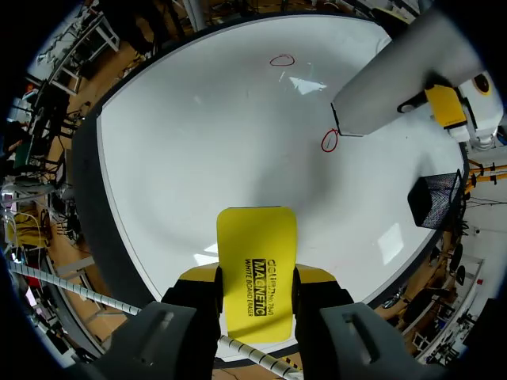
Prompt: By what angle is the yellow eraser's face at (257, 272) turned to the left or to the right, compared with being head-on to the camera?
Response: 0°.

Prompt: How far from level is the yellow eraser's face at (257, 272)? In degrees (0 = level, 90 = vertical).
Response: 5°.

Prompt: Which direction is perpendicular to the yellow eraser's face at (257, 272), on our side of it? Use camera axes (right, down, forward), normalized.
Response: [-0.01, -0.13, -0.99]

